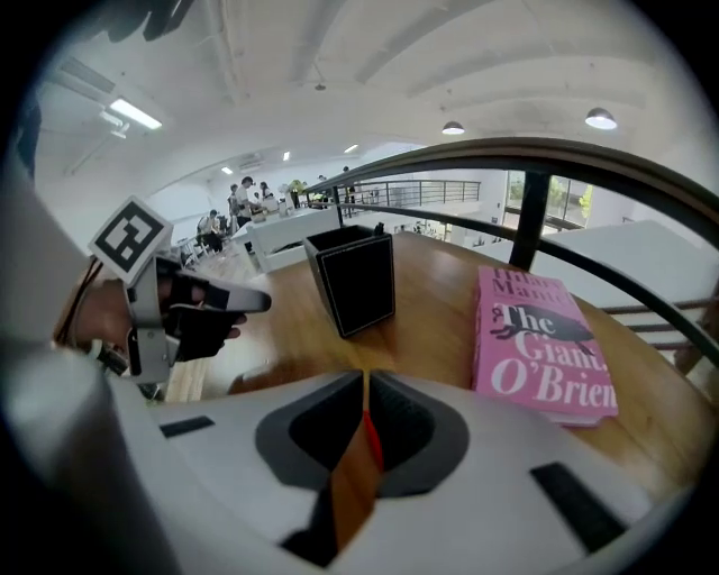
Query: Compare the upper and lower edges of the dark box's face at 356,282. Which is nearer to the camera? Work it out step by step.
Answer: Normal (right, down, forward): x=0.43, y=0.43, z=-0.79
Result: upper
